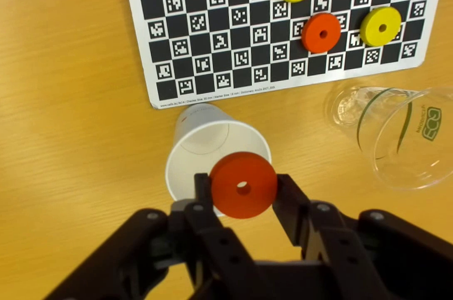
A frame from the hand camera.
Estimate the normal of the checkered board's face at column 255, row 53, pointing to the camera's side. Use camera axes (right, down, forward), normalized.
[0.20, 0.47, -0.86]

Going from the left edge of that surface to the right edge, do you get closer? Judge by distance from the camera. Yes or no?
No

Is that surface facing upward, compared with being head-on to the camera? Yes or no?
No

